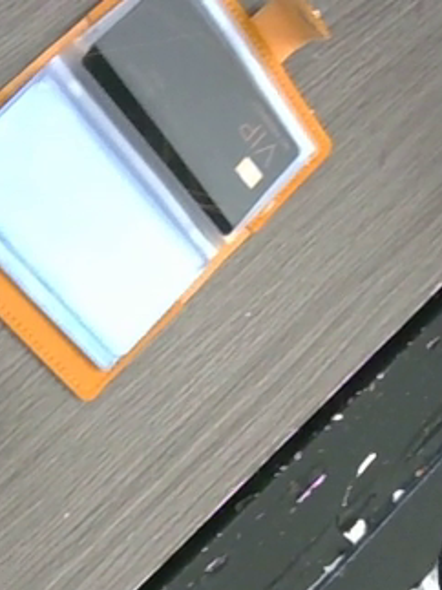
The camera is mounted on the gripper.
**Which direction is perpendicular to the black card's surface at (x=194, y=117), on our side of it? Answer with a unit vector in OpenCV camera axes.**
x=0.49, y=-0.07, z=-0.87

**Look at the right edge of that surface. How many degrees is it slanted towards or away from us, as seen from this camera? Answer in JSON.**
{"direction": "away", "degrees": 29}

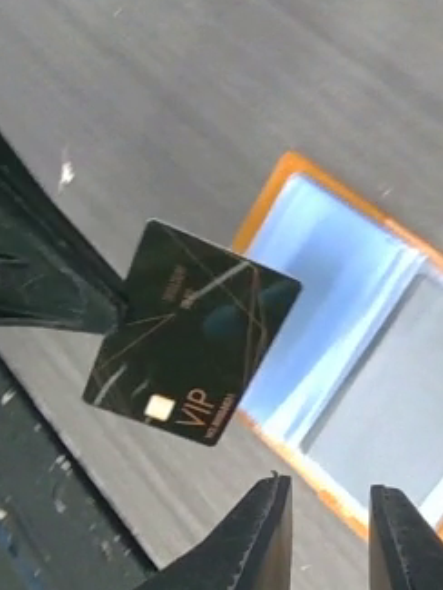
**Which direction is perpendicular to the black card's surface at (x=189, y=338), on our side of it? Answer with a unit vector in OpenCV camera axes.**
x=-0.07, y=0.35, z=-0.93

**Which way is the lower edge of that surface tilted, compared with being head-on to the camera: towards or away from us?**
Away.

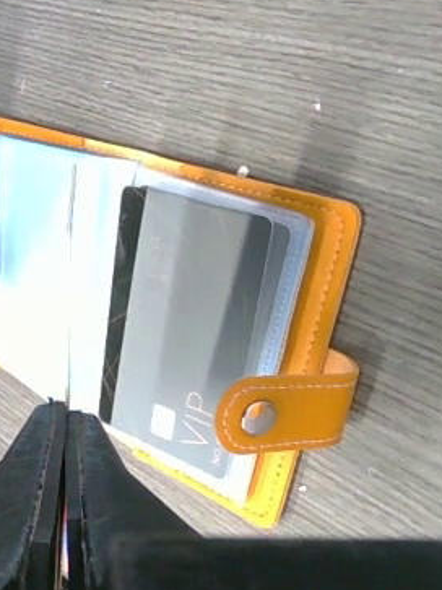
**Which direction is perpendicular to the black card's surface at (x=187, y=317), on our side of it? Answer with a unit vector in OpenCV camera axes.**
x=-0.50, y=0.15, z=-0.85

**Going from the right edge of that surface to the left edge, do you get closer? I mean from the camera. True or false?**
False.

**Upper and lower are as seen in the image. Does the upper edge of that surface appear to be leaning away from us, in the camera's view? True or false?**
False.

